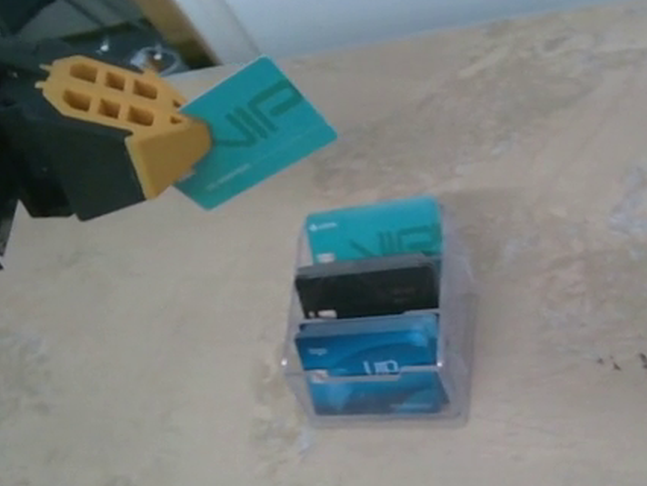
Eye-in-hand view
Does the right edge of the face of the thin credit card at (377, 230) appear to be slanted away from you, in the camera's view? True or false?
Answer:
false
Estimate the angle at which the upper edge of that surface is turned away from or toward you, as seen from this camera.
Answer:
2 deg toward
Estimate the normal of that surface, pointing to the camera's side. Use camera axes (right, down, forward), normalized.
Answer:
x=-0.50, y=0.06, z=-0.87
